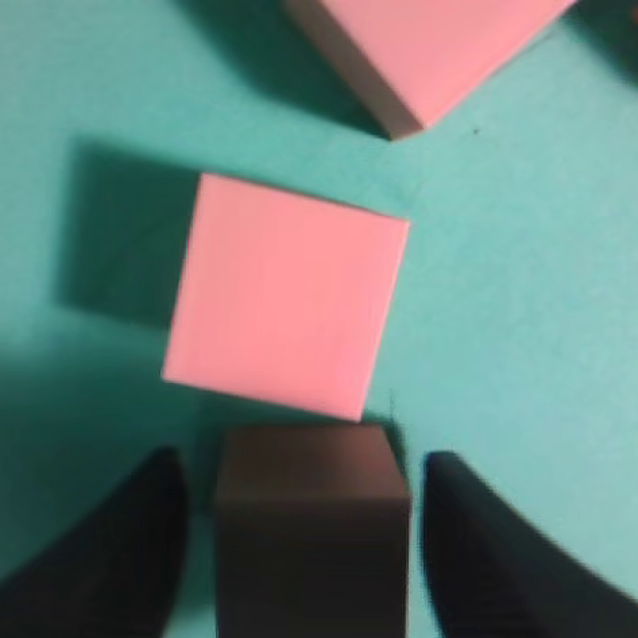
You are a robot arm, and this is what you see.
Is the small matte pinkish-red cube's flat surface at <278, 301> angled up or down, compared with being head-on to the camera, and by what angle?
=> down by 9°
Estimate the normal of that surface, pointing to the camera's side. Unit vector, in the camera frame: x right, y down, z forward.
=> x=0.03, y=0.18, z=-0.98
